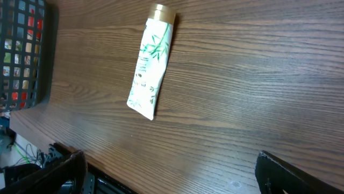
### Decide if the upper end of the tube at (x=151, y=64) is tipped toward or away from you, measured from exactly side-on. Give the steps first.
Ends: upper (x=165, y=6); lower (x=138, y=117)
Axis, lower to upper (right, down, forward): (0.27, -0.91, -0.31)
Result: toward me

